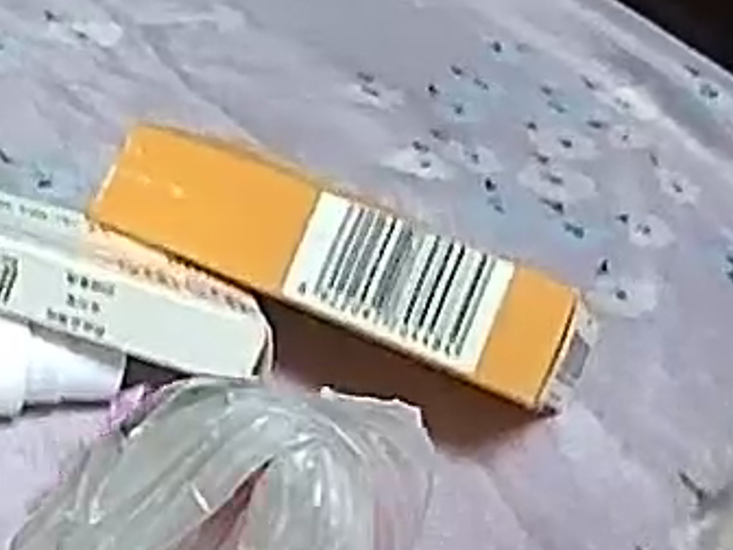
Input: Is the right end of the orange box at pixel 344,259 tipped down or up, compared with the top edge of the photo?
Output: down
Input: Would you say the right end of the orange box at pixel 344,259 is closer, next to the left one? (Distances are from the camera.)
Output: yes
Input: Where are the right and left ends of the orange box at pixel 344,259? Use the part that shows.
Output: 576,368 and 109,156
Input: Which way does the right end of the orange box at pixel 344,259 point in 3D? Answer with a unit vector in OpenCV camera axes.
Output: [0.87, 0.39, -0.29]
